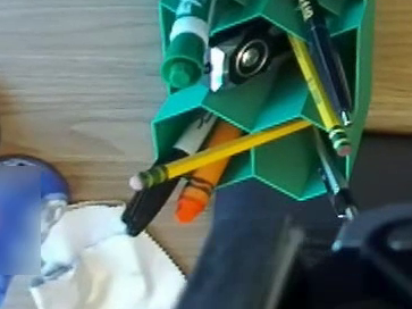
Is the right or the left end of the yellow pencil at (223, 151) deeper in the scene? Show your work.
Ends: right (309, 120); left (130, 185)
Axis, left to right (right, down, forward): (0.69, -0.25, 0.67)
Result: Right
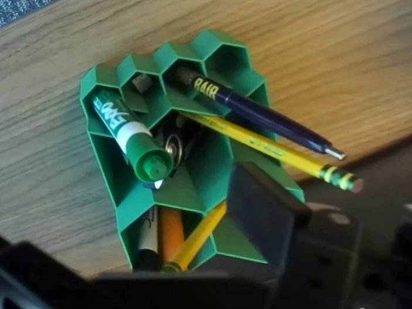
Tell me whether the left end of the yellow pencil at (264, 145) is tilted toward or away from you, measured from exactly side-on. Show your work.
Ends: left (183, 109); right (361, 188)
Axis, right to left (right, down, forward): (-0.65, -0.38, 0.66)
Result: Away
